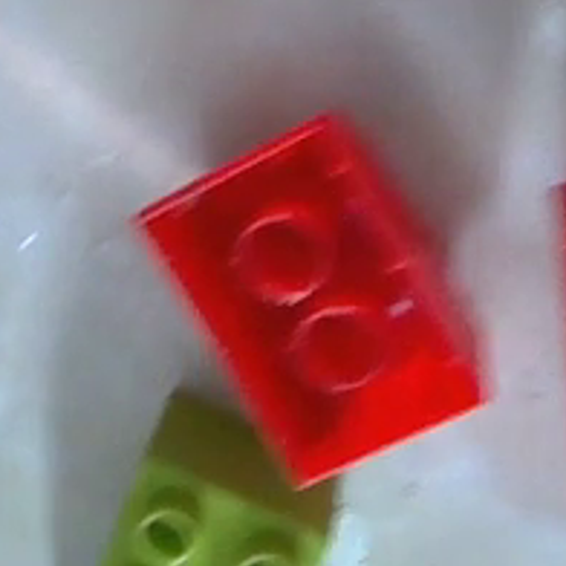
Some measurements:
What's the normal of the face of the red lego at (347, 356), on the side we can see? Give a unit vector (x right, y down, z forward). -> x=-0.13, y=0.41, z=-0.90
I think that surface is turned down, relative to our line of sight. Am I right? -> Yes
